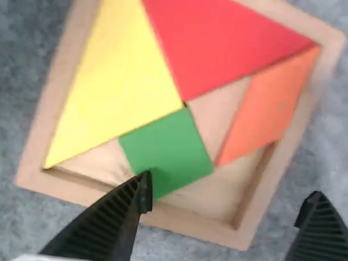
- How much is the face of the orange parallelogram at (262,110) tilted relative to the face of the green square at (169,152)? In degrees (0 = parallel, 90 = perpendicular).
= 3°
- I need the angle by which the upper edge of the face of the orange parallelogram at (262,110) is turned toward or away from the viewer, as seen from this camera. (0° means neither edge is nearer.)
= toward by 3°
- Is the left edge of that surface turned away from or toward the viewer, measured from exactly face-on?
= toward
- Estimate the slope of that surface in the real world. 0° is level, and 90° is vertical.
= 4°
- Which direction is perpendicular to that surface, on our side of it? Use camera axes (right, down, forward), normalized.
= x=0.13, y=0.12, z=-0.99
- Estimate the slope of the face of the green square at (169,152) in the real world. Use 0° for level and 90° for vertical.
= 2°
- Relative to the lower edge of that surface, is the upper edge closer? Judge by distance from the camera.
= yes
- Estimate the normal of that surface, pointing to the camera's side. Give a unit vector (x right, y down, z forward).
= x=0.17, y=0.13, z=-0.98
